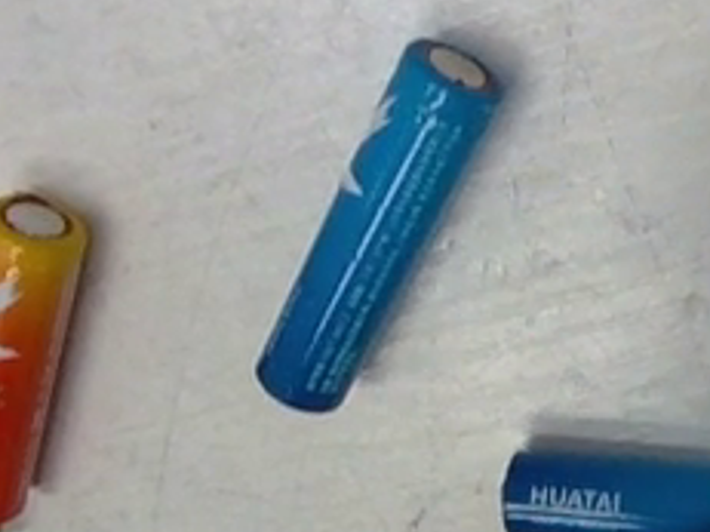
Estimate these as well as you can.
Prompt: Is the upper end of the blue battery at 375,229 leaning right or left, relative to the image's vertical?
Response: Right.

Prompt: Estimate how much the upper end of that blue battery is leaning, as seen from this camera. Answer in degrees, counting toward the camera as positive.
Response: 28

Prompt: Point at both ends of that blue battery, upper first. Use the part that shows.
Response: 461,50 and 291,406

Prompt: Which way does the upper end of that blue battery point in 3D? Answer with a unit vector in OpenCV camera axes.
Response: (0.37, -0.79, -0.49)

